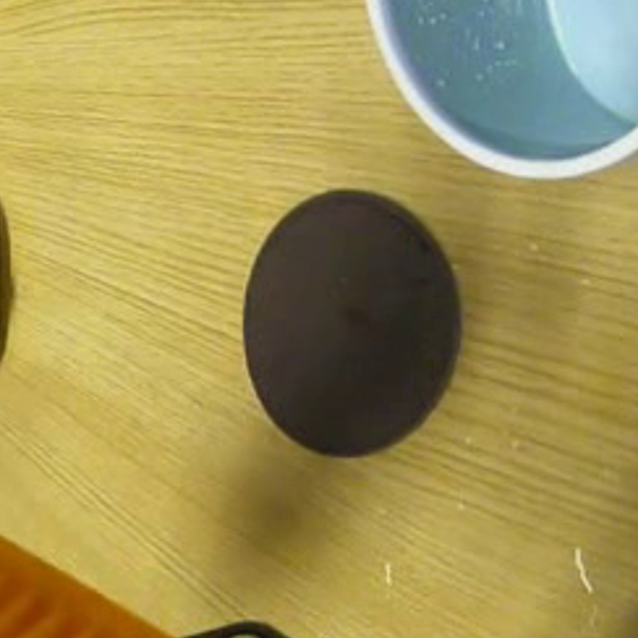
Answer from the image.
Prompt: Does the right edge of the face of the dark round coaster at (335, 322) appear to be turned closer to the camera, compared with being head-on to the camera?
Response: Yes.

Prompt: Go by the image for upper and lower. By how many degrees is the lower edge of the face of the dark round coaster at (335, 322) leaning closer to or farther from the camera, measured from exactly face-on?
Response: Farther from the camera by 6°.

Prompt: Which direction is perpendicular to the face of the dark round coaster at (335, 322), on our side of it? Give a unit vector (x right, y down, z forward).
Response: (-0.64, 0.08, -0.76)

